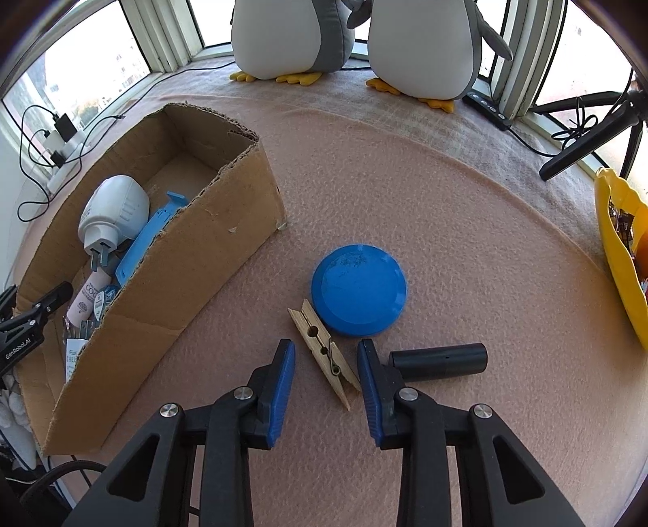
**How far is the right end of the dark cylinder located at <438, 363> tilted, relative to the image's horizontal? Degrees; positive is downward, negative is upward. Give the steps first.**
Ends: right <487, 356>; left <389, 368>
Result: -7

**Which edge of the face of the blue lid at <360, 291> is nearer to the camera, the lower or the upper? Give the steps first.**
Normal (right, down, forward): (-0.07, -0.40, -0.91)
Result: The lower edge

